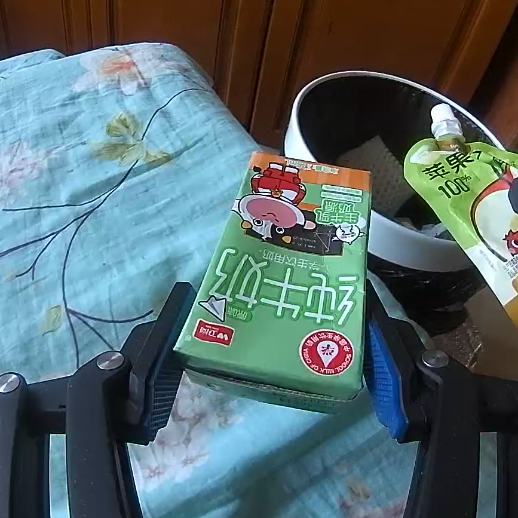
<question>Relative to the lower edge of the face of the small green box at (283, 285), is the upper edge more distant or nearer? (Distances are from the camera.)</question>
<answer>more distant</answer>
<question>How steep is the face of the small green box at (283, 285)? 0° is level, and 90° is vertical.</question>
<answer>5°</answer>
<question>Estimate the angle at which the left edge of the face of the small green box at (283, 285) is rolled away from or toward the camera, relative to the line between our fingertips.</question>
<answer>3° toward the camera</answer>
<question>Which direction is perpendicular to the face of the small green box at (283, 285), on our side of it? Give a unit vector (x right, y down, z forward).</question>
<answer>(0.03, -0.55, -0.84)</answer>
